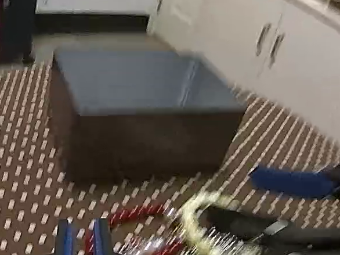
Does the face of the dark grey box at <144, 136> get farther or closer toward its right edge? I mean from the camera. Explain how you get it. Normal (right, down, forward): x=0.41, y=0.61, z=-0.68
Result: farther
